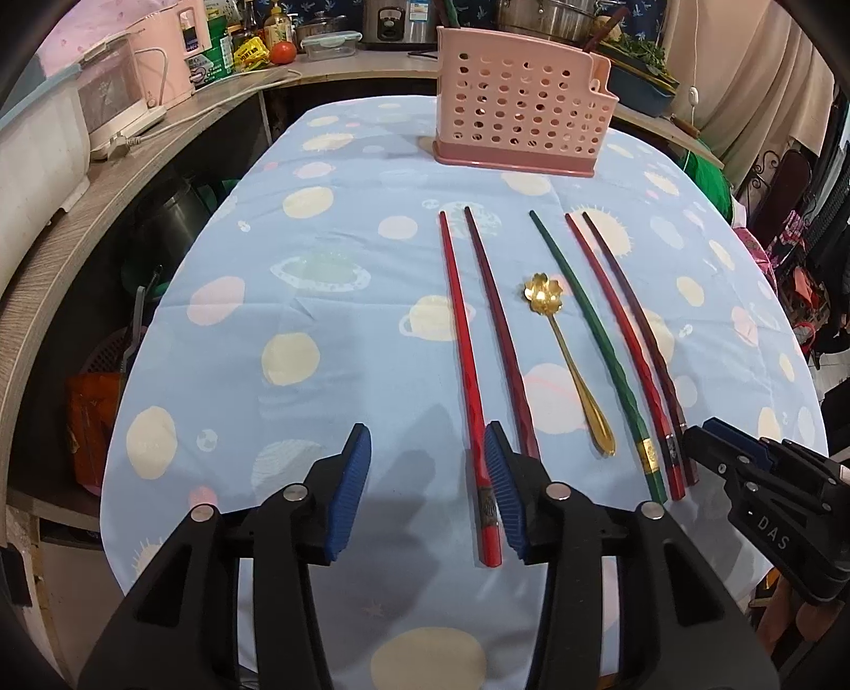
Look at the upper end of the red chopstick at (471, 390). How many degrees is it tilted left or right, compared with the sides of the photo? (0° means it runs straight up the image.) left by 8 degrees
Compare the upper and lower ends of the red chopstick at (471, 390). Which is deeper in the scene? upper
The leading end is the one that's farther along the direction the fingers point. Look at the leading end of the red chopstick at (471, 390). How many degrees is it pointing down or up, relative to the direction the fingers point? up by 43 degrees
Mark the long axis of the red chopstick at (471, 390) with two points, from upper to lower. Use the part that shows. (441, 211) and (491, 567)
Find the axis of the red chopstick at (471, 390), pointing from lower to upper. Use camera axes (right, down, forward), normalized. (-0.07, -0.85, 0.52)
